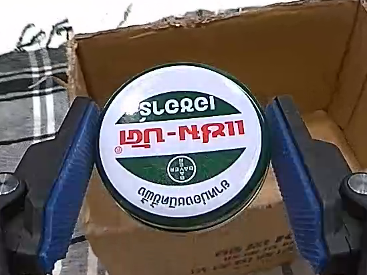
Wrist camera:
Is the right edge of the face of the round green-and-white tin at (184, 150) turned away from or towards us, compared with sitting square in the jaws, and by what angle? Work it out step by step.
Normal (right, down, forward): [-0.08, -0.31, -0.95]
Line between the fingertips: [1.00, 0.00, 0.02]
Result: towards by 6 degrees
